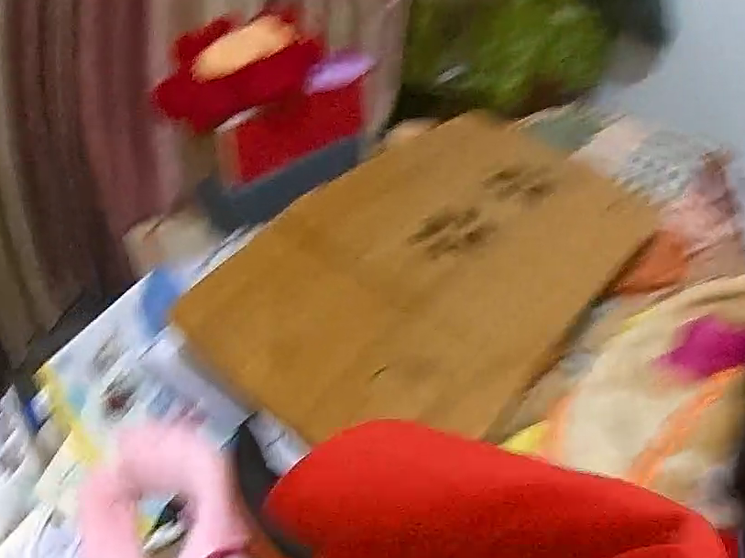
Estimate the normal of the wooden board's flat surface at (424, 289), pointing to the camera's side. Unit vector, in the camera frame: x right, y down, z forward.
x=-0.01, y=-0.74, z=-0.67
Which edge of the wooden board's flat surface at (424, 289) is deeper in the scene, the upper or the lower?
Upper
